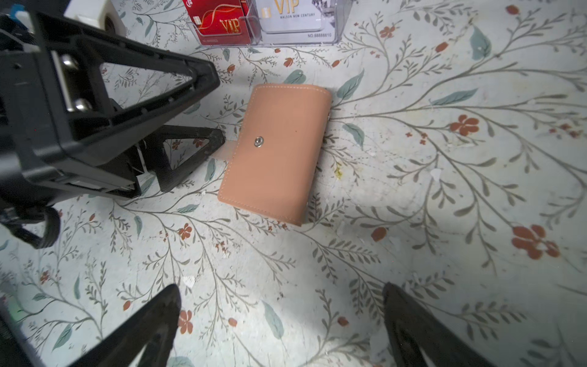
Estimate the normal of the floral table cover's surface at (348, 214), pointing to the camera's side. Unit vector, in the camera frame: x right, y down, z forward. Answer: x=-0.31, y=-0.28, z=-0.91
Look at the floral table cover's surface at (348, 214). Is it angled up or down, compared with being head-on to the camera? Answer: Up
